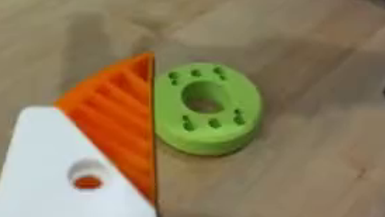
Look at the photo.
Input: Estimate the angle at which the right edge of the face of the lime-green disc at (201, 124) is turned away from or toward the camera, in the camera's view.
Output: 7 degrees away from the camera
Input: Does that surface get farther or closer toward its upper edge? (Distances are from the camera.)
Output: farther
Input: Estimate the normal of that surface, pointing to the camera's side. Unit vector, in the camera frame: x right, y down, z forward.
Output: [0.07, -0.71, -0.70]
